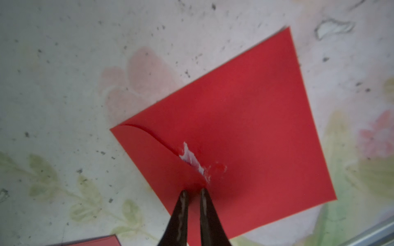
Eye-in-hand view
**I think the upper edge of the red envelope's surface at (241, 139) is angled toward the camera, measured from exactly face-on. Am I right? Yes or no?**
yes

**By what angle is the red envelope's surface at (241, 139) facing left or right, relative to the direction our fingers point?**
1° left

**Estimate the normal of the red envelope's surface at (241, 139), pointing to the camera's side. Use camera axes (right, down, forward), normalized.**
(0.01, 0.30, -0.95)

